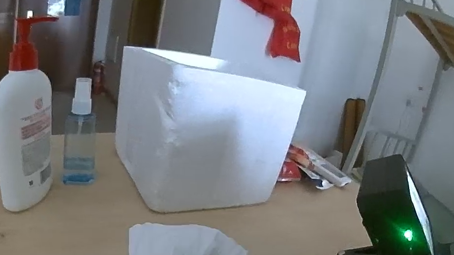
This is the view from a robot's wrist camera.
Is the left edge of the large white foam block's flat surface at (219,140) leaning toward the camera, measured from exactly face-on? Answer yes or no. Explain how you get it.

Normal (right, down, forward): (0.51, 0.37, -0.78)
Result: Yes.

